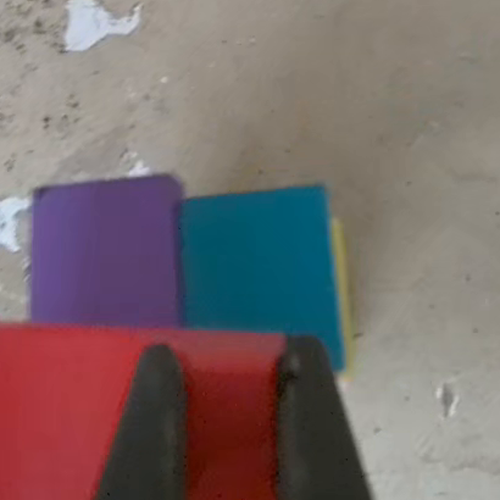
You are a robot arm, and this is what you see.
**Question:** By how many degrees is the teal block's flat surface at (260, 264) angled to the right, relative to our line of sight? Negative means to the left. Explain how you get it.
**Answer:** Normal (right, down, forward): [-0.09, -0.06, -0.99]
Result: -4

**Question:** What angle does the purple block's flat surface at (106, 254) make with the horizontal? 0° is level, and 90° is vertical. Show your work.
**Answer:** Normal (right, down, forward): [-0.11, -0.07, -0.99]
Up: [-0.09, -0.07, -0.99]
Result: 1°

